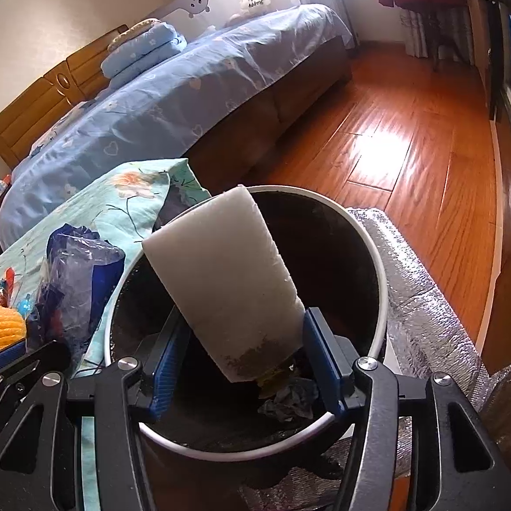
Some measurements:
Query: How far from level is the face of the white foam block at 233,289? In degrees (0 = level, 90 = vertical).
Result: 58°.
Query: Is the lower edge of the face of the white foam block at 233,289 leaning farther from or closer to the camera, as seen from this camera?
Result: Farther.
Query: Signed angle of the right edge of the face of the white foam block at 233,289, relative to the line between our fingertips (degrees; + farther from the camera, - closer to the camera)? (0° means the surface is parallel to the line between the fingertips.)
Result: 17
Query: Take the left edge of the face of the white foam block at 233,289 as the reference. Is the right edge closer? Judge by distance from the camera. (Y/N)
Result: N
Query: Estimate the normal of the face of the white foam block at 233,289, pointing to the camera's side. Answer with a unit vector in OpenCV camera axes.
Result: x=0.33, y=0.11, z=-0.94
